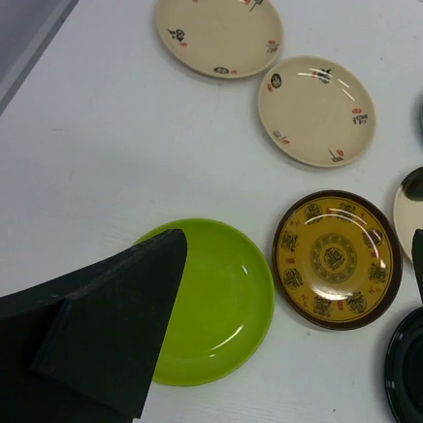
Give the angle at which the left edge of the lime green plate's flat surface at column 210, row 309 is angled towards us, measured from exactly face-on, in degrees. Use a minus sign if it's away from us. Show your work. Normal (right, down, forward): [0.03, -0.26, -0.97]
Result: 2
